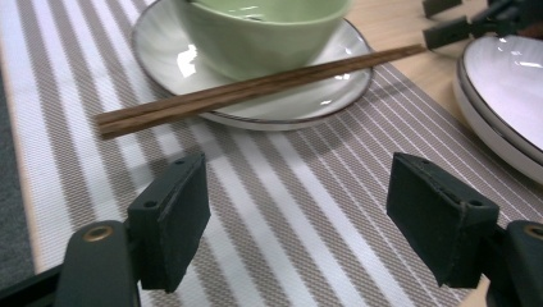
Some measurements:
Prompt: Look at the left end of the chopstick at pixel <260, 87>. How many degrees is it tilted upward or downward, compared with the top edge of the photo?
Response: 14° downward

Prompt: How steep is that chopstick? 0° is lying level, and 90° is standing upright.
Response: 2°

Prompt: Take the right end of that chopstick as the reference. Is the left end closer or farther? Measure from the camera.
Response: closer

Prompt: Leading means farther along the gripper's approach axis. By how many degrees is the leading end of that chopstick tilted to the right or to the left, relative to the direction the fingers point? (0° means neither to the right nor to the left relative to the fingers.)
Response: 60° to the right

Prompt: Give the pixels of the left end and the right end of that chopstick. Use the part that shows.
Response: <98, 128> and <425, 46>

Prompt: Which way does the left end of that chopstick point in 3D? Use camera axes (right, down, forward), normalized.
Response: [-0.85, 0.32, -0.42]

